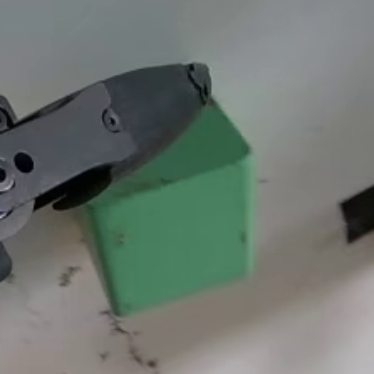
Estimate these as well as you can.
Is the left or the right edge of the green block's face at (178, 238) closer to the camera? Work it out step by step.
Normal (right, down, forward): x=0.37, y=0.58, z=-0.73
Result: The left edge
